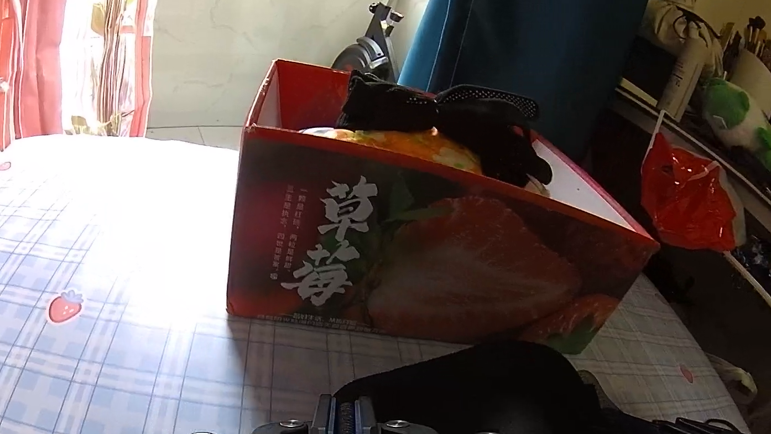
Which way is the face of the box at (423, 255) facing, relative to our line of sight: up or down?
Down.
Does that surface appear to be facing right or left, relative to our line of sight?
Right.
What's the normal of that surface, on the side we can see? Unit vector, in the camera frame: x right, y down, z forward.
x=0.15, y=0.51, z=-0.85
